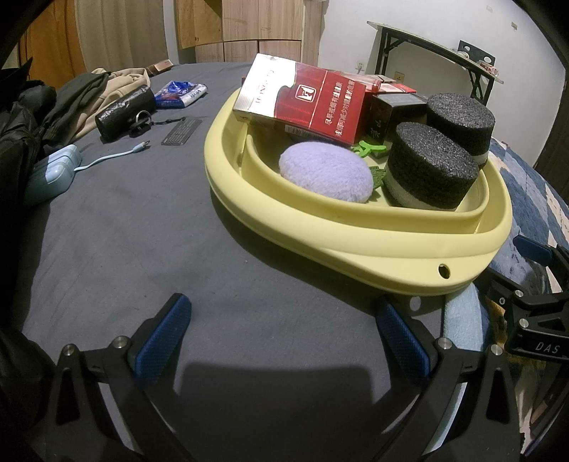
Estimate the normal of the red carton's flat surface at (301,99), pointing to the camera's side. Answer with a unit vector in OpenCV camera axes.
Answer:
x=0.02, y=0.11, z=-0.99
